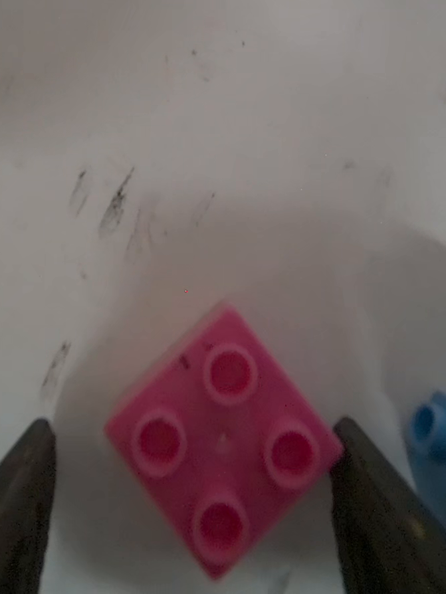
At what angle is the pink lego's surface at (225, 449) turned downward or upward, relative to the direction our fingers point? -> 41° up
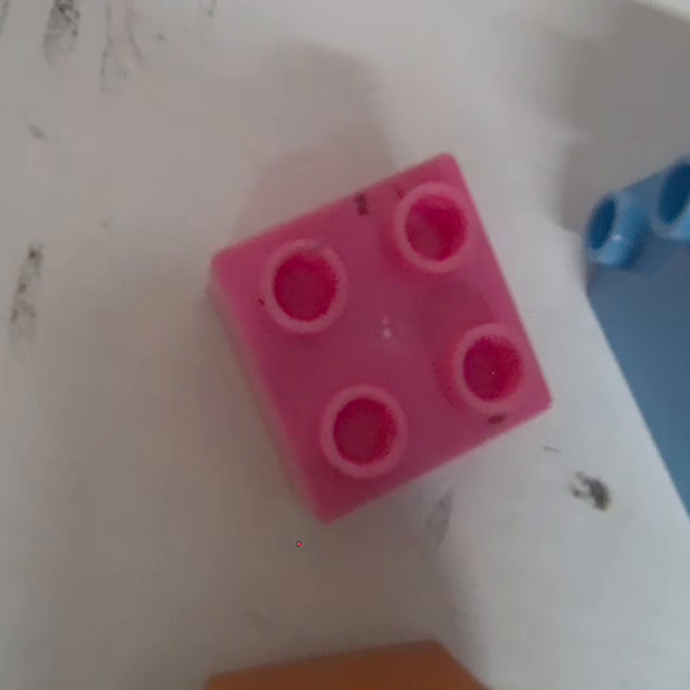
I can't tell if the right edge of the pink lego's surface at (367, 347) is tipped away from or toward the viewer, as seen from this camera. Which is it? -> away
